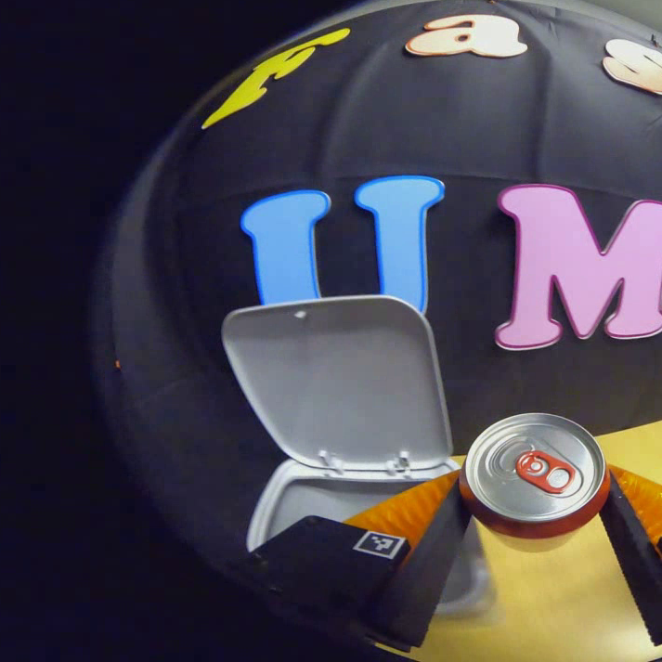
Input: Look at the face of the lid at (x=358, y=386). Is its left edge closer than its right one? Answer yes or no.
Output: No
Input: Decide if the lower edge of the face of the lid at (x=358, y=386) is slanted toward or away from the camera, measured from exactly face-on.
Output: Away
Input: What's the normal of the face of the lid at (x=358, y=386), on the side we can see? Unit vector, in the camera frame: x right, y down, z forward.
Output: (-0.38, 0.42, -0.83)
